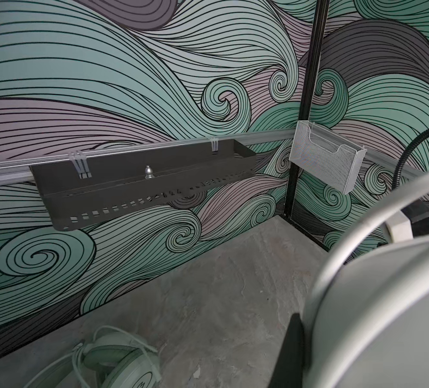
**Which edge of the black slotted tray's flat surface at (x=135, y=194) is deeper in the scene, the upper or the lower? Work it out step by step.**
Normal (right, down, forward): [0.49, 0.47, -0.73]
Result: lower

